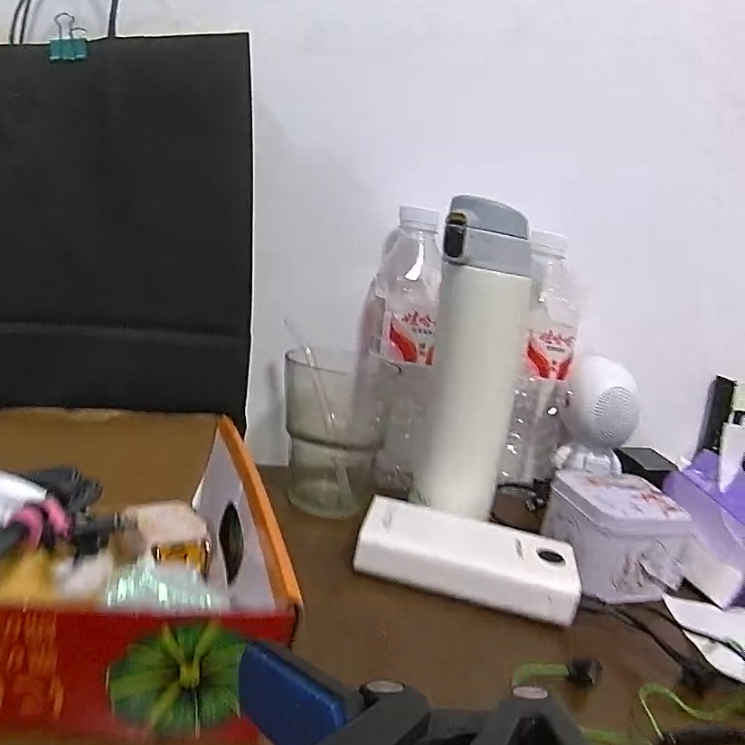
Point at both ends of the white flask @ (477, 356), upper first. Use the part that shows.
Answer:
(491, 199) and (448, 512)
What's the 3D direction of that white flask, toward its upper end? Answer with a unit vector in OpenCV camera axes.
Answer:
(0.14, -0.97, -0.21)
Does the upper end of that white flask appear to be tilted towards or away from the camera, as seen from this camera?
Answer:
Towards
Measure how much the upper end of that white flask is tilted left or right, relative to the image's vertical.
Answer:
Right by 8°
